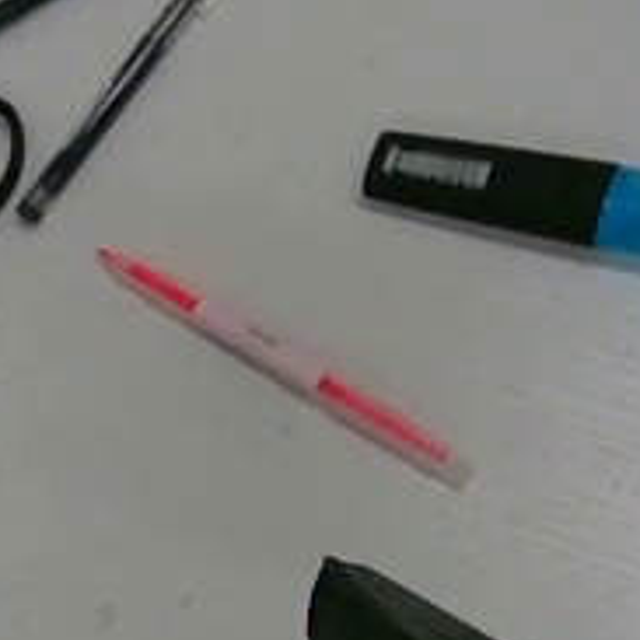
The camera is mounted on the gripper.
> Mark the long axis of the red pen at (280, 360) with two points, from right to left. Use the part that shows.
(470, 475) and (99, 250)
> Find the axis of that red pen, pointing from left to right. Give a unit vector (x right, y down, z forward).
[0.82, 0.49, -0.31]
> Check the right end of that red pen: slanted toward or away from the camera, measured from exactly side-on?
toward
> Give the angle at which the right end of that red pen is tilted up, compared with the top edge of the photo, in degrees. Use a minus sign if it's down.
-31
